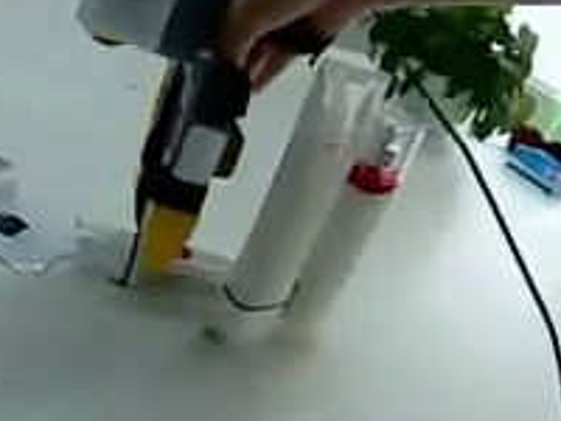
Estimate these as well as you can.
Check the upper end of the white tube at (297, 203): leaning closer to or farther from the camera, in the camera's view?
Closer
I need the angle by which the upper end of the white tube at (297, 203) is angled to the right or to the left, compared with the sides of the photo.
Right by 25 degrees
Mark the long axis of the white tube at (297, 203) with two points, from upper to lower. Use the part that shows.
(359, 63) and (230, 342)
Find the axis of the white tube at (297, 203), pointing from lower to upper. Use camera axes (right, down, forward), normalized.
(0.38, -0.84, -0.38)
